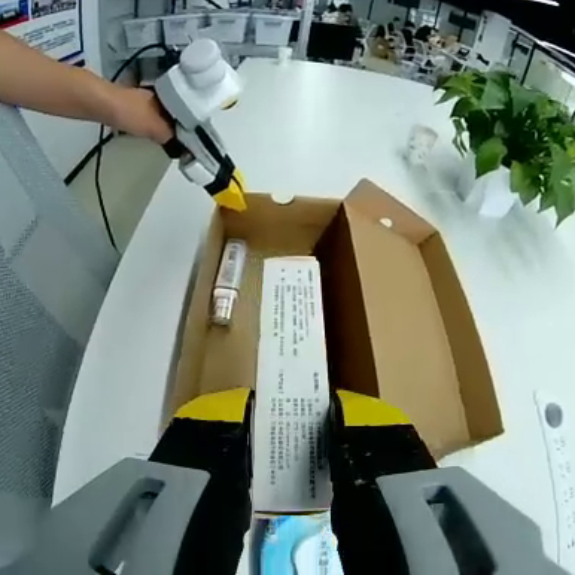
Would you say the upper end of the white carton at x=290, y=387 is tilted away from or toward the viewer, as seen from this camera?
away
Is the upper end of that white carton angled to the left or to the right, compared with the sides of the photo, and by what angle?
1° right
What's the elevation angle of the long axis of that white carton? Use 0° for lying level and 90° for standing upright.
1°
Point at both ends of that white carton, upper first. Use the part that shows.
x=292, y=258 and x=287, y=513
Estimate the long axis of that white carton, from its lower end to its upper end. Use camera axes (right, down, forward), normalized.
[0.03, -0.78, 0.63]
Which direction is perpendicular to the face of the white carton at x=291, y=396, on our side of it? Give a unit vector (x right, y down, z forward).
[0.04, -0.63, -0.78]
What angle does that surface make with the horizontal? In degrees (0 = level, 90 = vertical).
4°
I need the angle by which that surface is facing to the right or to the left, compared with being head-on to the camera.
3° right
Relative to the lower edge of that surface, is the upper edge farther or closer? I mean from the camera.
farther
